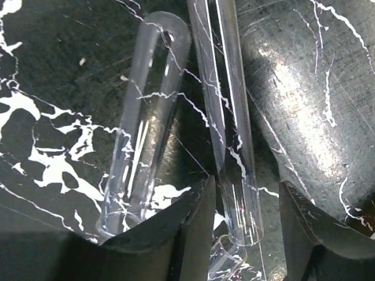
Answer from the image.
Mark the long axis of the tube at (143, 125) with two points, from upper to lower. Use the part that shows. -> (169, 13) and (118, 238)
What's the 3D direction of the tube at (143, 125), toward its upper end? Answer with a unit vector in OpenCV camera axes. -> [0.25, -0.90, -0.36]
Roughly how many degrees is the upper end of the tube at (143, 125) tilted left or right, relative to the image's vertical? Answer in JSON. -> {"direction": "right", "degrees": 13}
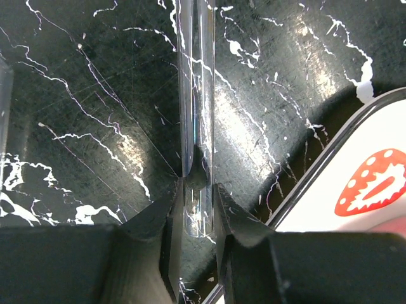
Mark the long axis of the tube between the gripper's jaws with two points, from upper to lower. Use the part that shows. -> (194, 0) and (197, 237)
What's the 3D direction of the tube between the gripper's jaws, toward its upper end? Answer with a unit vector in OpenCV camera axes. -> [-0.01, -0.97, -0.25]
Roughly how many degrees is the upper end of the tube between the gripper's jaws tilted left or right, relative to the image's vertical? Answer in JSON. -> {"direction": "left", "degrees": 1}
